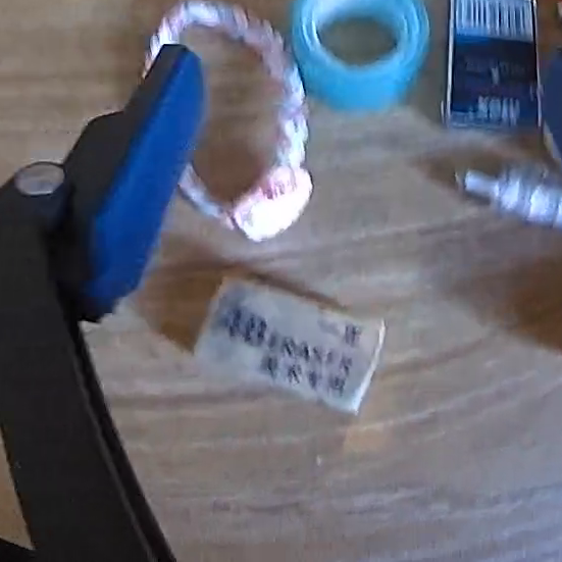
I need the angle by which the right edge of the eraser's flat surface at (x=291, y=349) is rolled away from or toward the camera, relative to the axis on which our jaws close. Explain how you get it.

Normal (right, down, forward): x=-0.03, y=-0.15, z=-0.99
Line between the fingertips: x=0.99, y=0.04, z=-0.12
Result: 5° away from the camera

